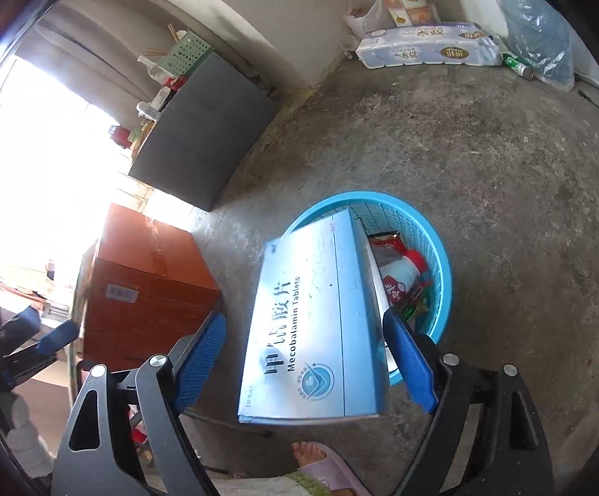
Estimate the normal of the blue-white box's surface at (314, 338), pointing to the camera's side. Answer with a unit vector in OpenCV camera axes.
(-0.42, -0.63, -0.65)

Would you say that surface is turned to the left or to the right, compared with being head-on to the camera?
Left.

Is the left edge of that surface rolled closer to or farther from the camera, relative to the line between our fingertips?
Farther.

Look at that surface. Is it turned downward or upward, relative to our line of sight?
Up.

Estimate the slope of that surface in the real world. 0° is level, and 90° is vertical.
23 deg.

